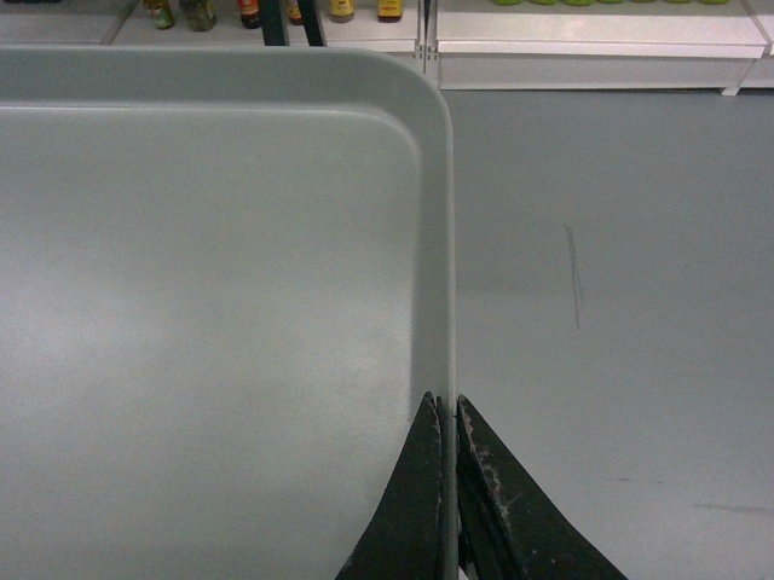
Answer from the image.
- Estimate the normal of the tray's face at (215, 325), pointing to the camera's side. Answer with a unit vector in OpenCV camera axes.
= x=-0.02, y=-0.49, z=-0.87
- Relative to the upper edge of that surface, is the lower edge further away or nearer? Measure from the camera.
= Nearer.
